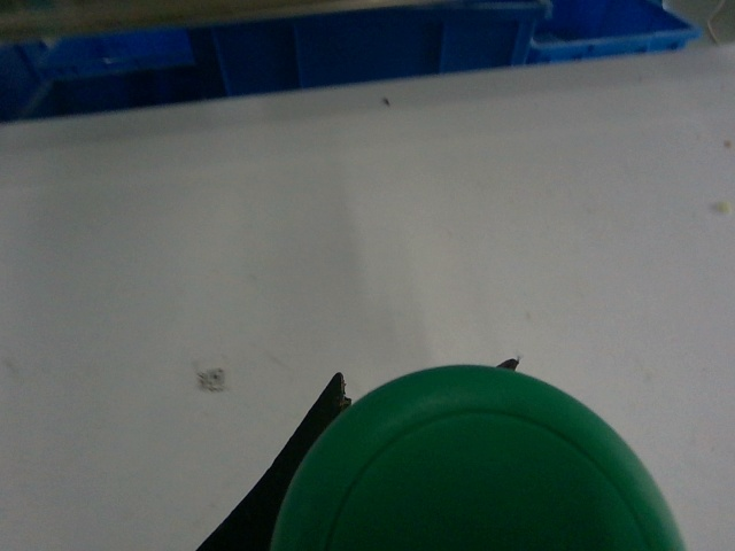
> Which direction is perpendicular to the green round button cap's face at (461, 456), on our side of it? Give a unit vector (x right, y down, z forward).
x=-0.08, y=-0.60, z=-0.80
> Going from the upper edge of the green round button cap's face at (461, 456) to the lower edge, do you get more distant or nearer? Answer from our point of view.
nearer
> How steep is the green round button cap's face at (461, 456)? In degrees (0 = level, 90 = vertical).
4 deg
